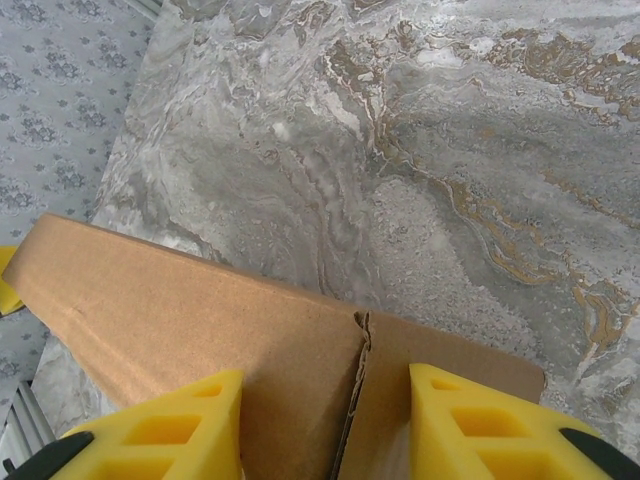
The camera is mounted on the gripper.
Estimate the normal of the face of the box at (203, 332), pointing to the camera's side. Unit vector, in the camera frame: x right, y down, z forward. [-0.60, -0.36, -0.71]
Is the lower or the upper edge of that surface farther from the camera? Upper
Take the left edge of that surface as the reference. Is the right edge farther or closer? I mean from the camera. Closer
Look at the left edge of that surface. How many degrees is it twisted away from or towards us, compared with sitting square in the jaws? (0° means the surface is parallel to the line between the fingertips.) Away by 36°
